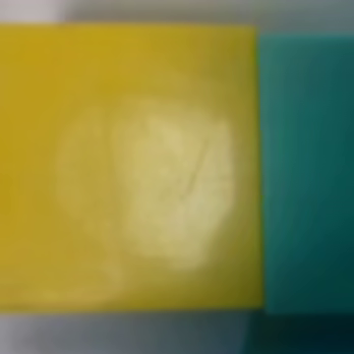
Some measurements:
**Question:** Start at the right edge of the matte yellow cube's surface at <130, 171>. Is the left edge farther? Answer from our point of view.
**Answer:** Yes.

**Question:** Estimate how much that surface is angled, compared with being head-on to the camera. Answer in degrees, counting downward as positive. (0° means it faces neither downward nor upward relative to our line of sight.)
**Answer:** 7

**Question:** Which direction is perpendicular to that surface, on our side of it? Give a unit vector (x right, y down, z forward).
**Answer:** (-0.17, 0.13, -0.98)

